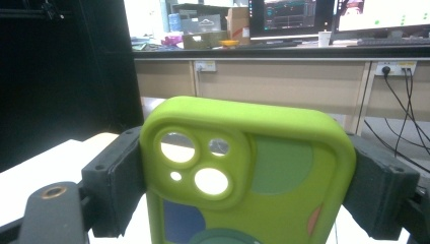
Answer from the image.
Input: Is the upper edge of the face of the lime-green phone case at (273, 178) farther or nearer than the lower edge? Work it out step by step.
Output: Normal (right, down, forward): [-0.12, 0.31, -0.94]
Result: Nearer
